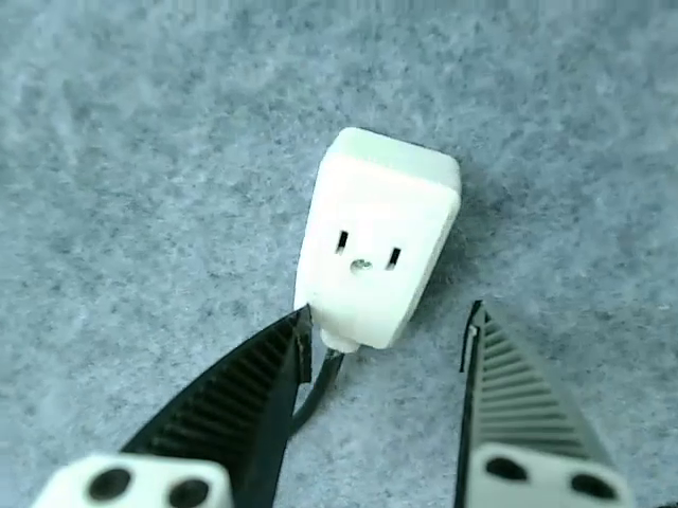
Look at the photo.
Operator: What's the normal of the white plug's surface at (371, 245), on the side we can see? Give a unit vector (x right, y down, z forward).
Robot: x=-0.15, y=0.59, z=-0.80
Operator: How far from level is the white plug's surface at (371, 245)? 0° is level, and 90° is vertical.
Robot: 9°
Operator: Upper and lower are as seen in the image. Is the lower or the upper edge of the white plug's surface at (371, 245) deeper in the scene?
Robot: lower
